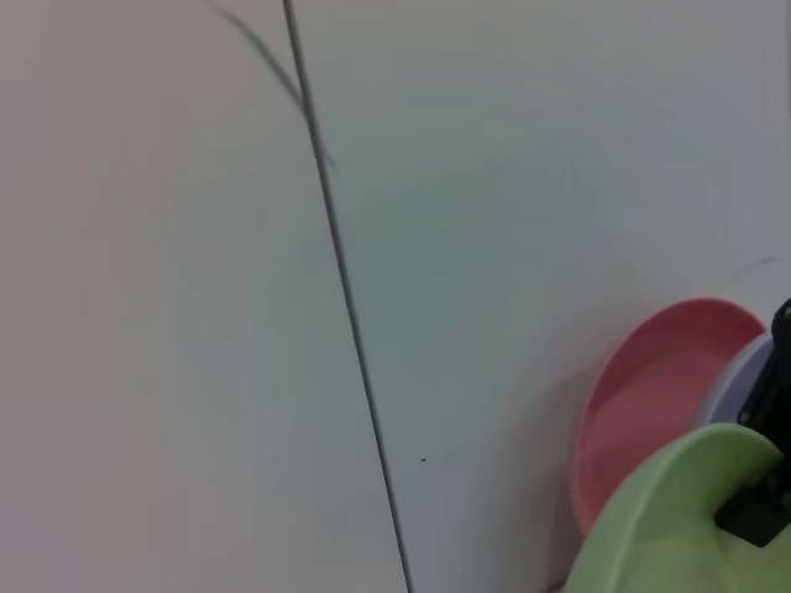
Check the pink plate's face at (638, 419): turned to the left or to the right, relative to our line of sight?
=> To the right
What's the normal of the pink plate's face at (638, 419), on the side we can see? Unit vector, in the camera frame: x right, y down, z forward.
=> x=0.47, y=-0.04, z=-0.88
